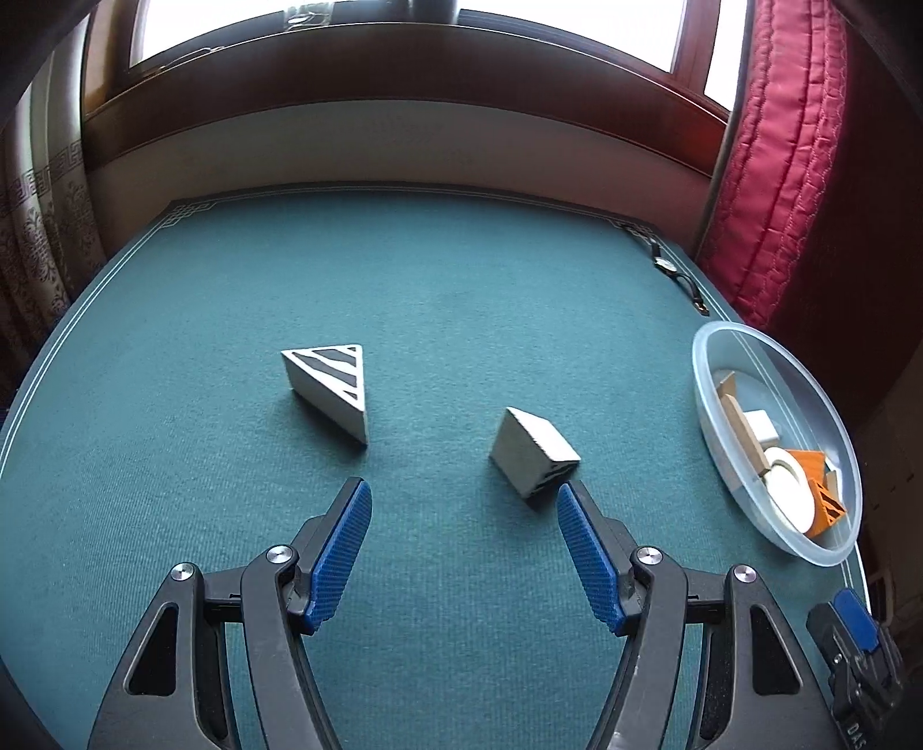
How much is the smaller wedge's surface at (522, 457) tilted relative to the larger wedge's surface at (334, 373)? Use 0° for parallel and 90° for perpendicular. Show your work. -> Normal (right, down, forward): x=-0.83, y=0.34, z=-0.45
Other normal: x=0.14, y=-0.66, z=-0.74
Result: 90°
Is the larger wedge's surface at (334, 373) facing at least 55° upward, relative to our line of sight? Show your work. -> Normal (right, down, forward): x=0.14, y=-0.66, z=-0.74
Result: no
